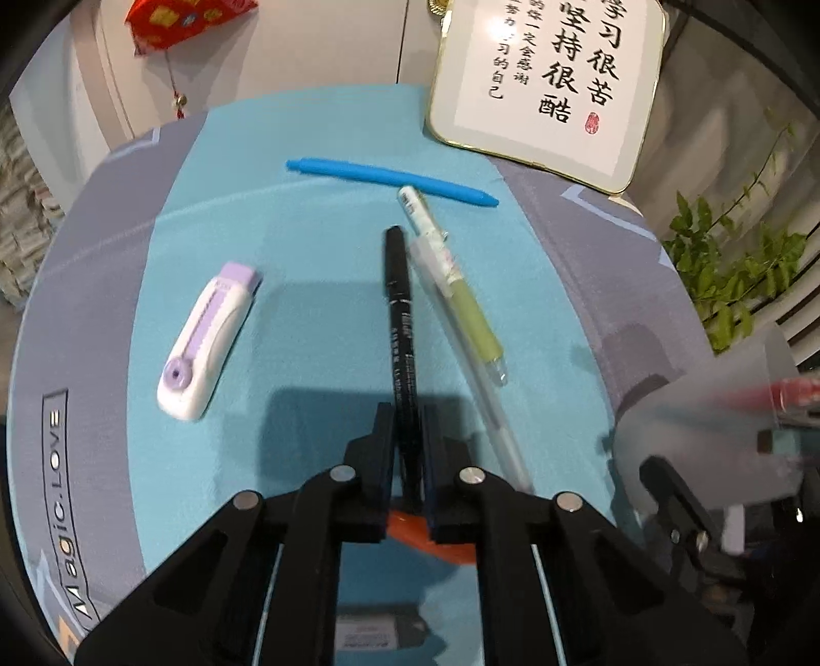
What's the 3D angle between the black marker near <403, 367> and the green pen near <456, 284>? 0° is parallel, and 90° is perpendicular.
15°.
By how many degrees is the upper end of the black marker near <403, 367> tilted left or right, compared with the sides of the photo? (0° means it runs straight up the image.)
Left by 4°.
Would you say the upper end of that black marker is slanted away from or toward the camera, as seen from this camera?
Away.
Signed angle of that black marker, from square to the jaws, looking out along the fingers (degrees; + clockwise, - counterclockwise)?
-6
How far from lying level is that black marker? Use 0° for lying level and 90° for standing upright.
0°.
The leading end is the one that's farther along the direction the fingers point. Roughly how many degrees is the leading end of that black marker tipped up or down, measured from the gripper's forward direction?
Up by 50°.
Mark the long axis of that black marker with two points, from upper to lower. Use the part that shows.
<394, 226> and <413, 508>
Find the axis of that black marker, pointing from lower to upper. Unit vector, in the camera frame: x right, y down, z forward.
(-0.07, -0.90, 0.42)
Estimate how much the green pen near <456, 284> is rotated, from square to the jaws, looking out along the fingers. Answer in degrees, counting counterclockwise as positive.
24
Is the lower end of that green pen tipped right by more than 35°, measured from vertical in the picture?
No.
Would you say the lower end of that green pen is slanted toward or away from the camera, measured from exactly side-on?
Toward.
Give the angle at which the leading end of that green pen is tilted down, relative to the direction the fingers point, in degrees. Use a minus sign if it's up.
-52
